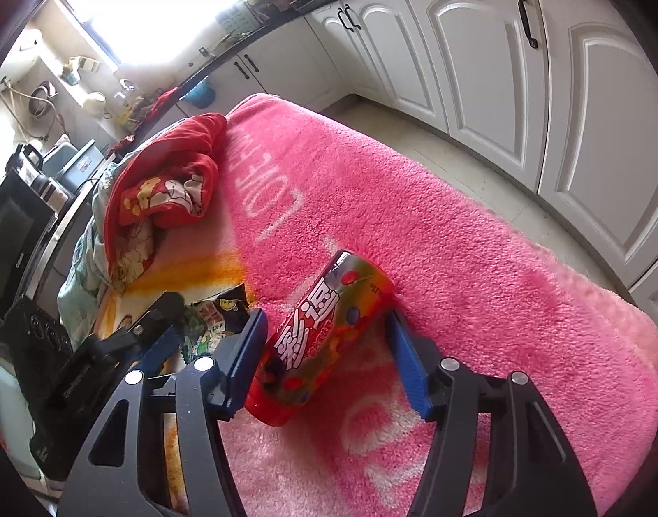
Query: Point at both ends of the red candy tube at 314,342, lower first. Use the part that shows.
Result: 253,417 and 371,263
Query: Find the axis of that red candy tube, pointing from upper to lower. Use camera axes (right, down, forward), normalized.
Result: (-0.59, 0.79, -0.17)
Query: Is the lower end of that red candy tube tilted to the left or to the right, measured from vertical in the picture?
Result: to the left
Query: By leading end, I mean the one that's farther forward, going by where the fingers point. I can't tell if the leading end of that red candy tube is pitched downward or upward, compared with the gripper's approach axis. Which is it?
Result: upward
